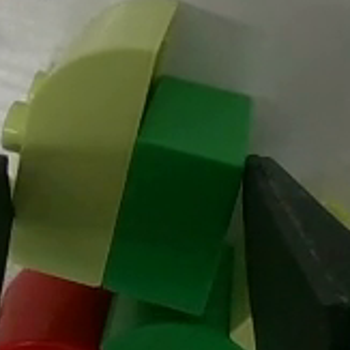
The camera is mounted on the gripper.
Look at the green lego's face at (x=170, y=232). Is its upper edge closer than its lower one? yes
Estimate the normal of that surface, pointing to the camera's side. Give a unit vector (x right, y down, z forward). x=-0.14, y=0.37, z=-0.92
